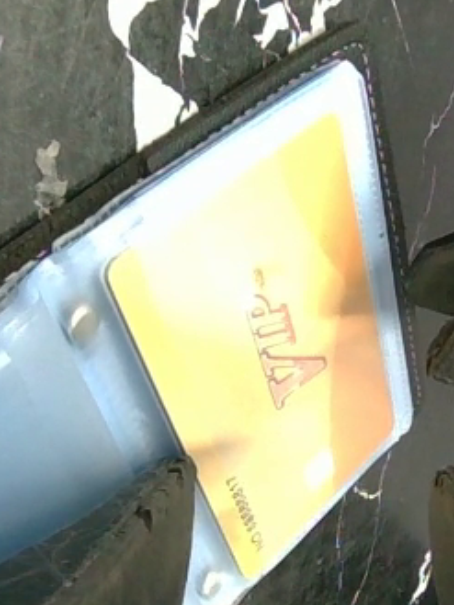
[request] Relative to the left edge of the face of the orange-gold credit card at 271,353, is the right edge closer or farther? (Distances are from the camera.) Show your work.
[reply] Normal (right, down, forward): [0.69, 0.24, -0.68]
Result: farther
